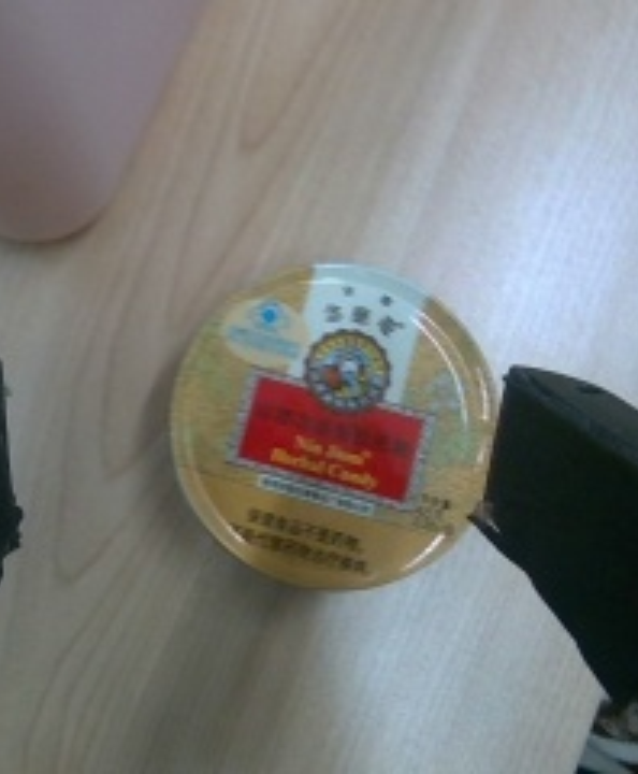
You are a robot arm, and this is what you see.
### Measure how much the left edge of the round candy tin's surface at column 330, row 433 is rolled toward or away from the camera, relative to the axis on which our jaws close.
4 degrees away

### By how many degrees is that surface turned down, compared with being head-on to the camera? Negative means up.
-2

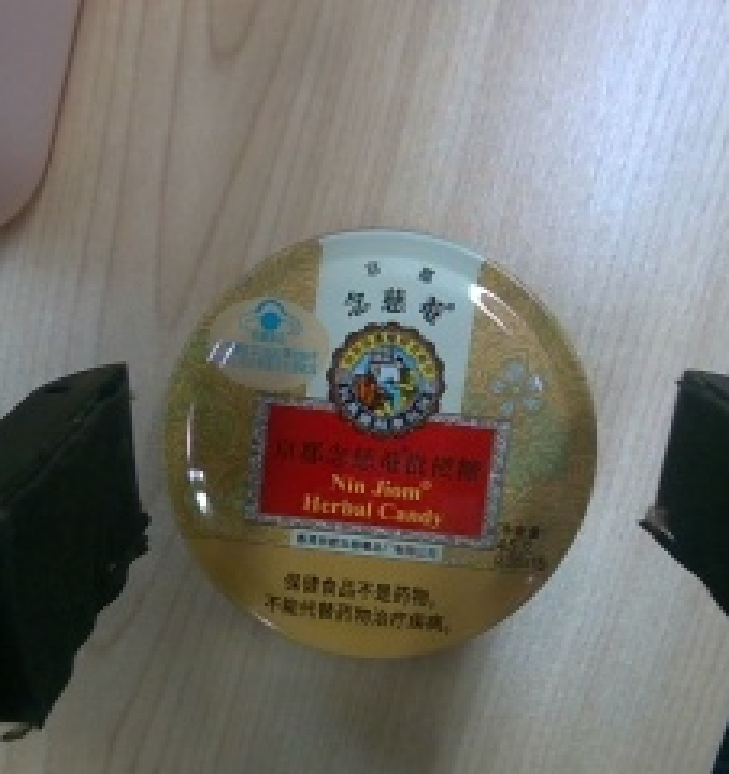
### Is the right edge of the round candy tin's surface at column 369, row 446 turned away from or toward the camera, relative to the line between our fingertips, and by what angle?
2 degrees toward

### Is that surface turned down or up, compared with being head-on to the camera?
down

